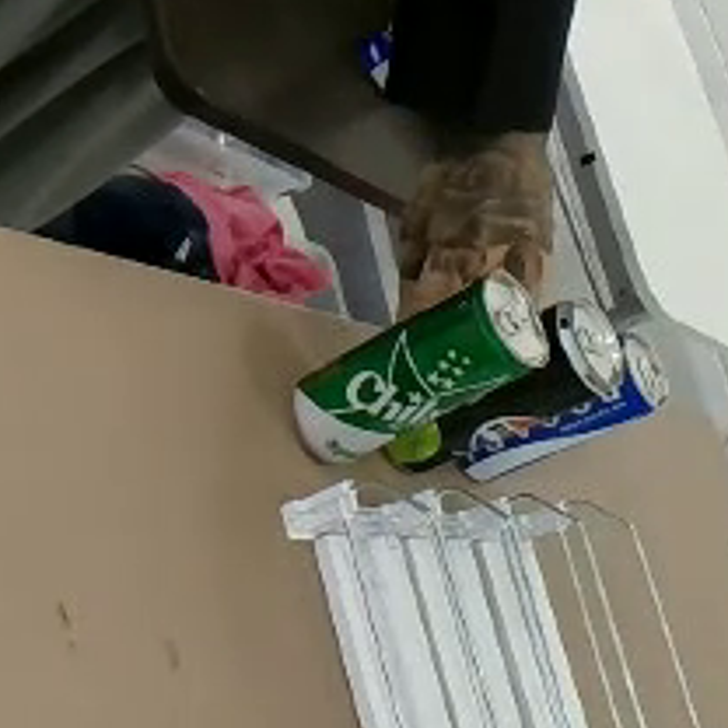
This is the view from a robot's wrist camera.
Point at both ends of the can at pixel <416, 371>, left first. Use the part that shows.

<297, 429> and <536, 315>

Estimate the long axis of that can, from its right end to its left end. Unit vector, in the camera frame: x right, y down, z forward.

x=-0.77, y=0.38, z=0.52

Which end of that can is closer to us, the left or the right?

The right end.

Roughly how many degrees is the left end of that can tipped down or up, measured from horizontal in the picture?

Down by 26°.

